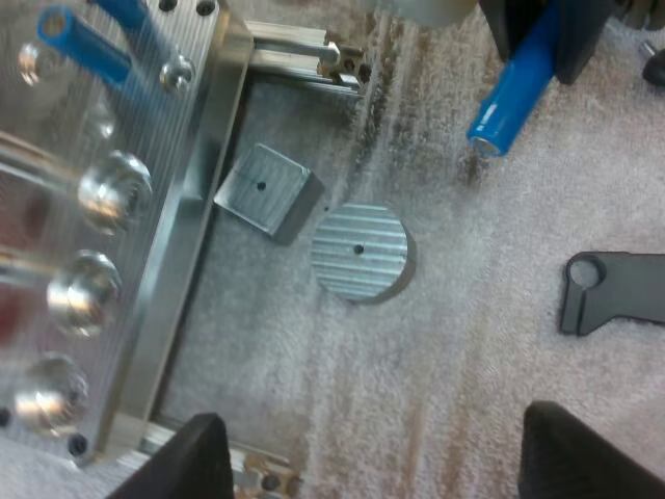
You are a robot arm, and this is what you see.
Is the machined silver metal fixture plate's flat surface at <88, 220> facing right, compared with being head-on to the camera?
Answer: No
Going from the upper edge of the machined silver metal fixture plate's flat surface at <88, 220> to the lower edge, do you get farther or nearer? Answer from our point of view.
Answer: Nearer
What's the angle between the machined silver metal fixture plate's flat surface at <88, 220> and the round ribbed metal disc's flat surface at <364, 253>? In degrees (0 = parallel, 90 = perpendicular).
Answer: 2 deg
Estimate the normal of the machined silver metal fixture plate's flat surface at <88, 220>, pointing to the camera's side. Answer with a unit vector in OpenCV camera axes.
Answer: x=-0.25, y=-0.17, z=-0.95
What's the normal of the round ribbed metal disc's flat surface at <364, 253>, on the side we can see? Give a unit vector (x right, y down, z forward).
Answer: x=-0.27, y=-0.14, z=-0.95
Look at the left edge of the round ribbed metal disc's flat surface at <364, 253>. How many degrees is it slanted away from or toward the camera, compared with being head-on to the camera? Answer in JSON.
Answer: {"direction": "away", "degrees": 13}
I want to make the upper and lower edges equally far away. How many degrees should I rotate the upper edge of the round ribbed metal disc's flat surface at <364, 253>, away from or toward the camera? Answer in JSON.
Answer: {"turn": "toward", "degrees": 8}
